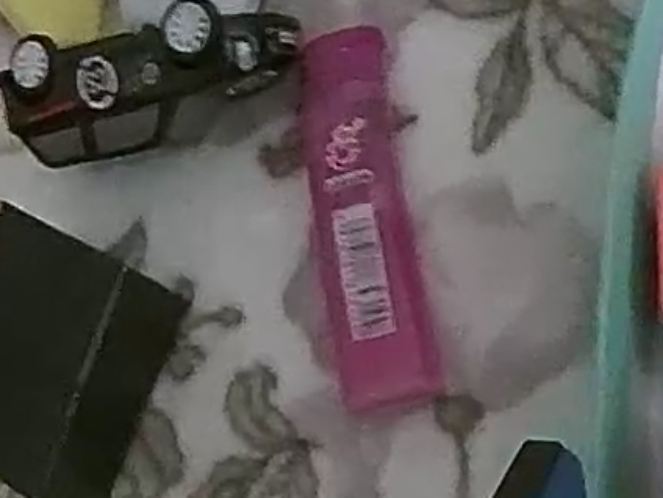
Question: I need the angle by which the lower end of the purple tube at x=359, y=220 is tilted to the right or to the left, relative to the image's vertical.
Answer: Right by 11°.

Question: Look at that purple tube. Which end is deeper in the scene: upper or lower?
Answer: Upper.

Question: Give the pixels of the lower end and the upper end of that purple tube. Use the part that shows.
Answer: x=400, y=407 and x=329, y=31

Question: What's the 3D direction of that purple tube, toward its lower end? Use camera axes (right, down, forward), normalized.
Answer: [0.17, 0.91, -0.38]

